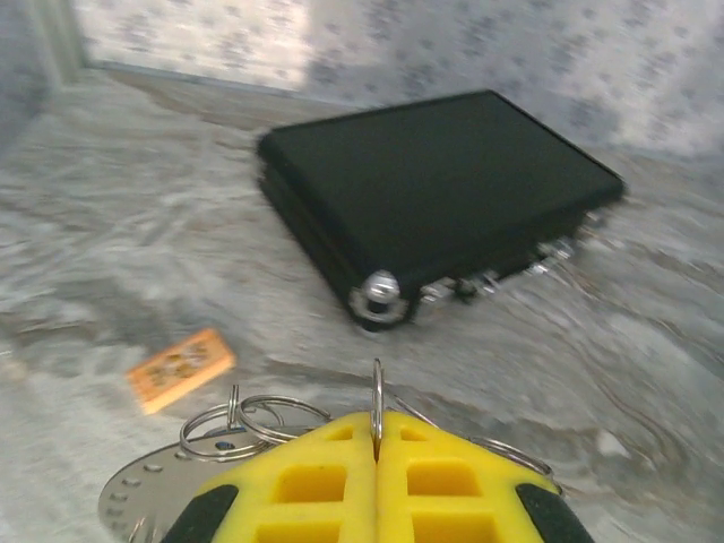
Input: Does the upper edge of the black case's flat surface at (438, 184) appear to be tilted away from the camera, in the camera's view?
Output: Yes.
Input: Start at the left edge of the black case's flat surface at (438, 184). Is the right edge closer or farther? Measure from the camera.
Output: Farther.
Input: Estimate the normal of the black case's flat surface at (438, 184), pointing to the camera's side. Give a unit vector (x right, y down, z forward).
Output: x=0.14, y=-0.65, z=-0.74
